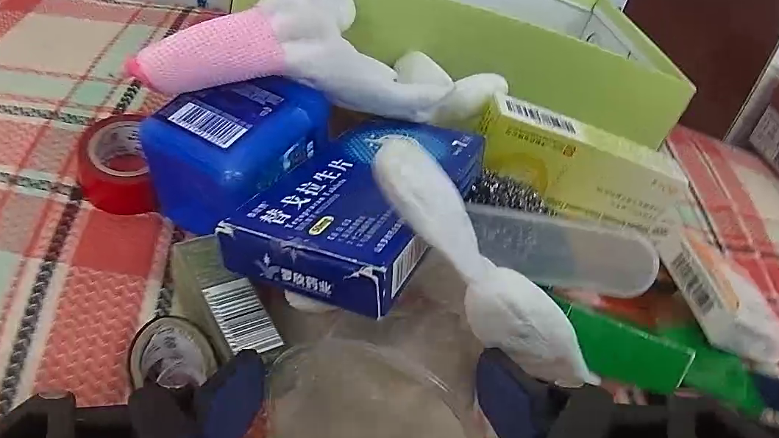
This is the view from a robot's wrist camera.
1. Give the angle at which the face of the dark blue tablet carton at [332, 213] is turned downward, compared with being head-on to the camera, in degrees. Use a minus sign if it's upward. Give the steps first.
Normal (right, down, forward): [0.04, -0.82, -0.57]
Result: -56
